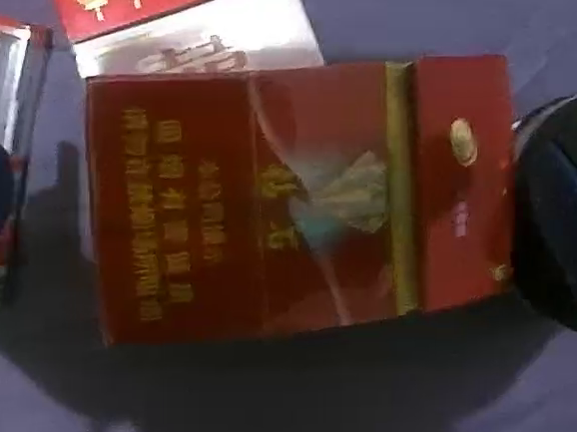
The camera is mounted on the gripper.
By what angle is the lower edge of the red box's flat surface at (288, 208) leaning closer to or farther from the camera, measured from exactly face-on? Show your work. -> Normal (right, down, forward): [0.16, 0.15, -0.98]
Result: 8 degrees farther from the camera
